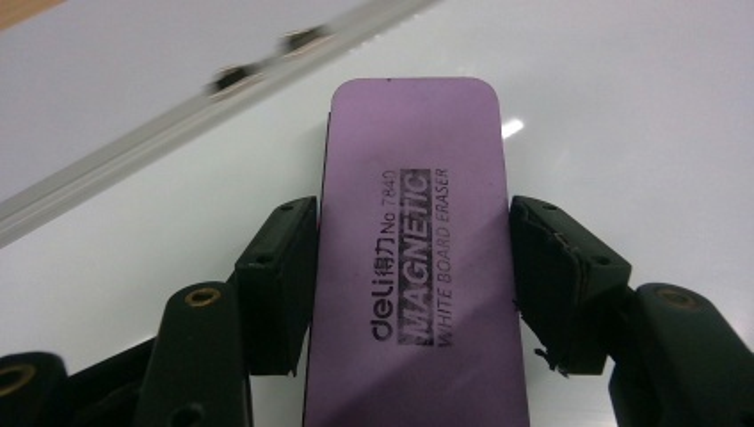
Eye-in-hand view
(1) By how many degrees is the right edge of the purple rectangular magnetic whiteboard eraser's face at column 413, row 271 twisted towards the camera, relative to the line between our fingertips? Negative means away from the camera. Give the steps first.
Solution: Normal (right, down, forward): x=-0.05, y=-0.39, z=-0.92
Line between the fingertips: x=1.00, y=0.00, z=0.00
Result: 3
